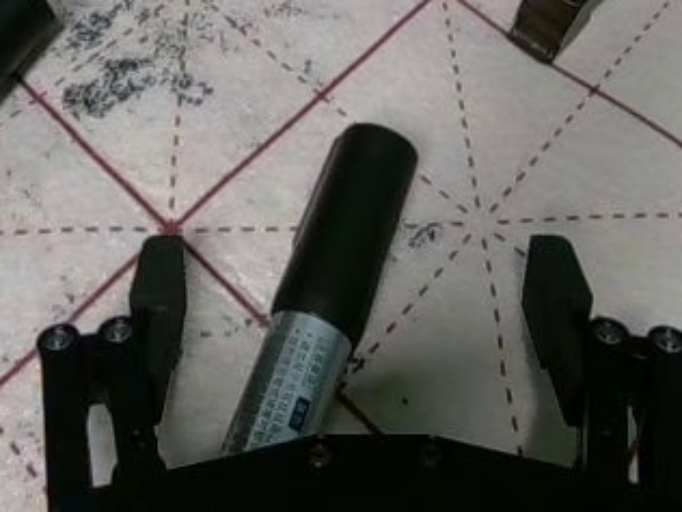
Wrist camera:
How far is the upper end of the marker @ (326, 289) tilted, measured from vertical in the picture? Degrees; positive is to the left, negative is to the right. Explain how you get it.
Ends: upper (380, 127); lower (265, 470)
Result: -18

